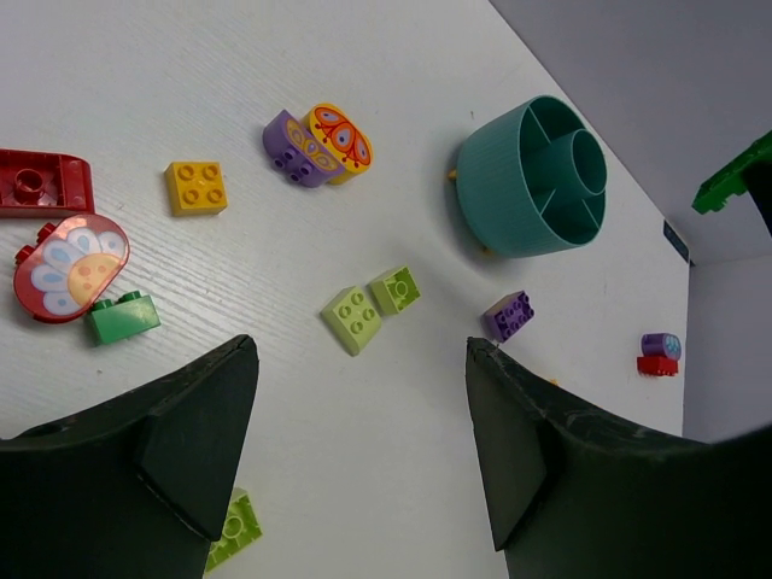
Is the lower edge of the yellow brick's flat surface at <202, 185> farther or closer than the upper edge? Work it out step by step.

Normal (right, down, forward): x=0.60, y=-0.12, z=-0.79
Result: Closer

